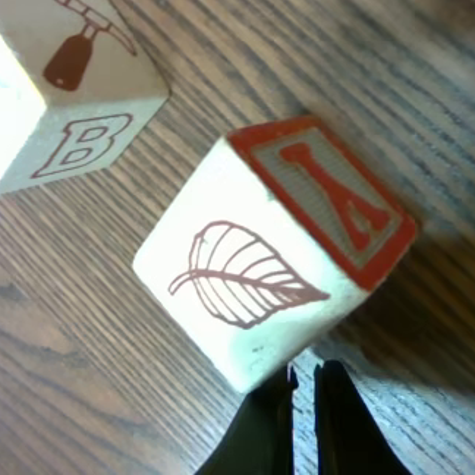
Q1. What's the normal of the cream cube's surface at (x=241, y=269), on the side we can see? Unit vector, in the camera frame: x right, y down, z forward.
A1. [-0.54, 0.30, -0.79]

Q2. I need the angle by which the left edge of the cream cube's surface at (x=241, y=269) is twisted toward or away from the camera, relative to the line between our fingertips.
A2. away from the camera by 23 deg

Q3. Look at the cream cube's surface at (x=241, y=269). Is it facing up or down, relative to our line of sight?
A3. down

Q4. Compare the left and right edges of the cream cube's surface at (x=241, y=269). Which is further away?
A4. the left edge

